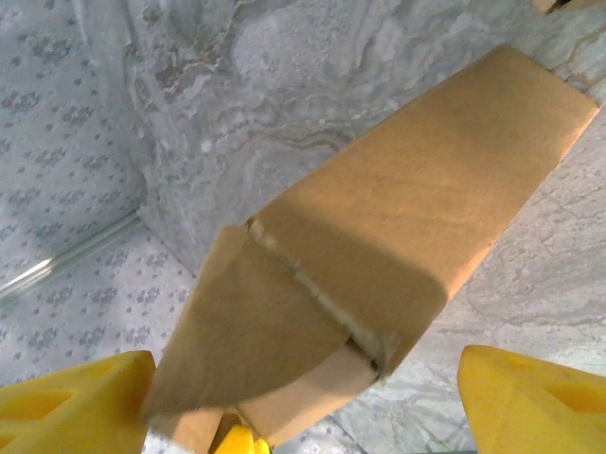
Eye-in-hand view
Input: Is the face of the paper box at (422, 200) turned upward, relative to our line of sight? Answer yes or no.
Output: yes
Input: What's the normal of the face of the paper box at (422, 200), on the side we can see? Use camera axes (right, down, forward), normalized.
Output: [0.19, -0.50, -0.84]
